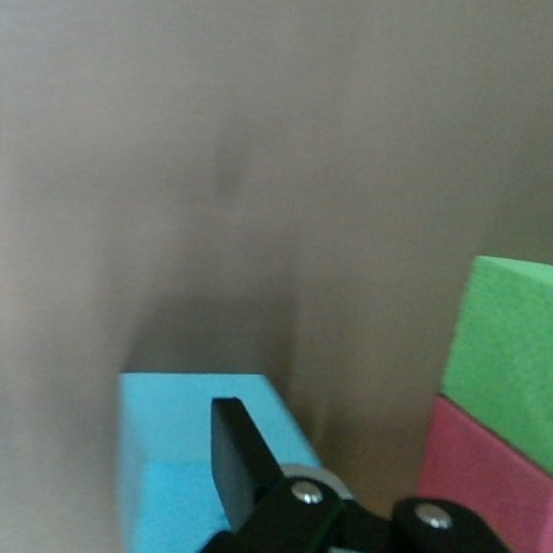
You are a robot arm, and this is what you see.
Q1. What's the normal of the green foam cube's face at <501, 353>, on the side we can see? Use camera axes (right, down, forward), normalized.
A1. [-0.91, -0.07, -0.40]

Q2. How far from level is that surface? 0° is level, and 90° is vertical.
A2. 87°

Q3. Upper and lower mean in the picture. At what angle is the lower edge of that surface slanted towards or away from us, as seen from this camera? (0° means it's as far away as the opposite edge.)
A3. towards us by 1°

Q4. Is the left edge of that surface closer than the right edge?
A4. no

